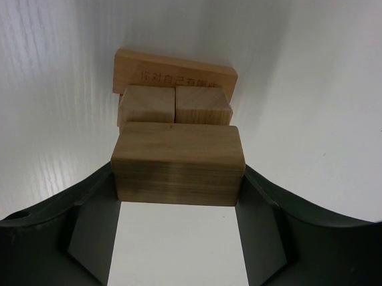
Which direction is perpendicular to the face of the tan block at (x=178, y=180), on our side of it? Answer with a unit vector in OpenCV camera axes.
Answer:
(0.00, 0.57, -0.82)
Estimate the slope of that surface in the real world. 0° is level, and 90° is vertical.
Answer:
4°
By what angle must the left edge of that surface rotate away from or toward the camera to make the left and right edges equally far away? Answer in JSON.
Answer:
{"turn": "toward", "degrees": 3}
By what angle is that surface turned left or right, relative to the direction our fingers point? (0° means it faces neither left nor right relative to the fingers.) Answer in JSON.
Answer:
{"direction": "left", "degrees": 2}
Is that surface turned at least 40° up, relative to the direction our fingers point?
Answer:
No
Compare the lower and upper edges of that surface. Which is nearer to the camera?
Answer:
The upper edge
